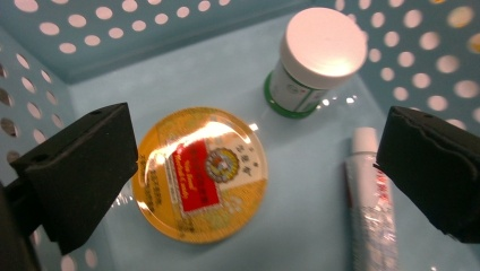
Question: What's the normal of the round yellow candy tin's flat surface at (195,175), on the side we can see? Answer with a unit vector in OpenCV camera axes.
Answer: (0.08, -0.26, -0.96)

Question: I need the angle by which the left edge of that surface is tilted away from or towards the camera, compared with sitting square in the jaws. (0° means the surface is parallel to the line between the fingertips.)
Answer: towards the camera by 5°

